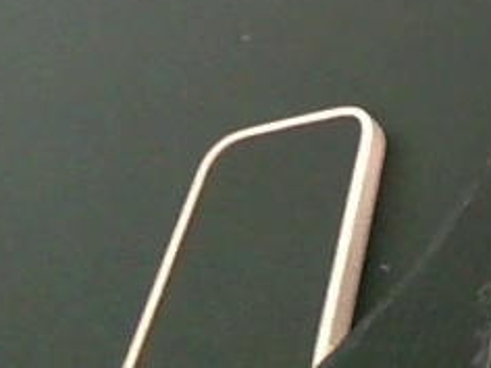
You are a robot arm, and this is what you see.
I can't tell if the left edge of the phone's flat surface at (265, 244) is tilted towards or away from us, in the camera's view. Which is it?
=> away from us
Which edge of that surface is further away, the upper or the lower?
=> the upper edge
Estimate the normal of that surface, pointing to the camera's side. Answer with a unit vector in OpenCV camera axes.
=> [-0.61, -0.44, -0.66]
